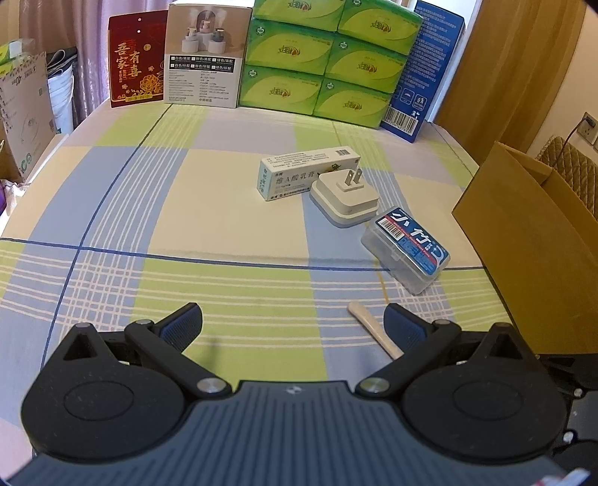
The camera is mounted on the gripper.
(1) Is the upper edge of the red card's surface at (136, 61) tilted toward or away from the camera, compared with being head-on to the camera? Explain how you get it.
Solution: Normal (right, down, forward): (0.41, 0.78, -0.48)
Result: Toward.
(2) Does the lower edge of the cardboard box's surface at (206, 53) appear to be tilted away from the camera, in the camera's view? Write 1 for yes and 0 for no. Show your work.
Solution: Normal (right, down, forward): (0.08, 0.76, -0.64)
Result: 1
